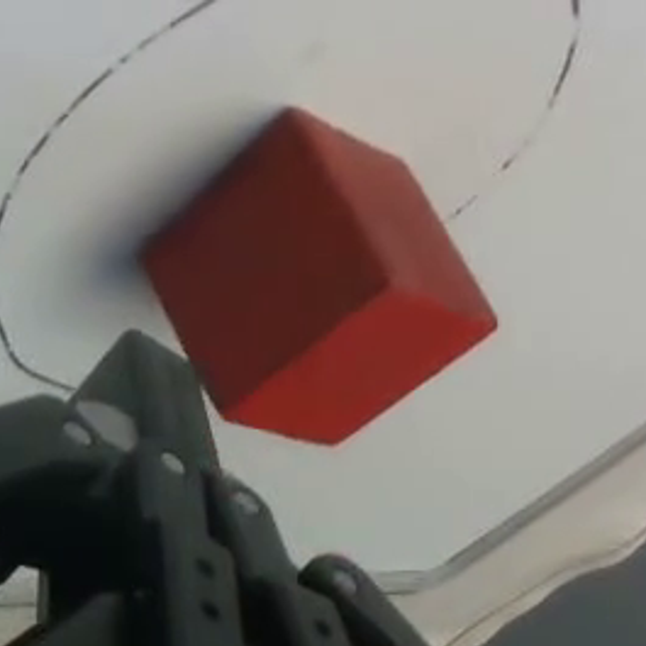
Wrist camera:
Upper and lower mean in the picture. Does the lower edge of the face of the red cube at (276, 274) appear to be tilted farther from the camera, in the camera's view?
No
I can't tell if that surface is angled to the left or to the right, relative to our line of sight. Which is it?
Left
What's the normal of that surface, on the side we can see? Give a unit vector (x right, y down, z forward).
x=-0.59, y=-0.15, z=-0.80
